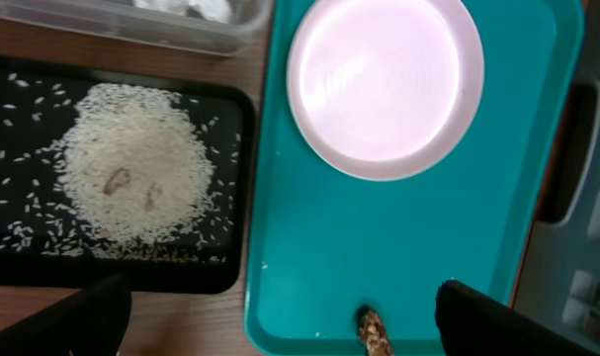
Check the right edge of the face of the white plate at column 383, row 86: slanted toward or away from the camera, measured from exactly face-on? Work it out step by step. Normal (right, down, forward): x=0.19, y=0.20, z=-0.96
Result: Away
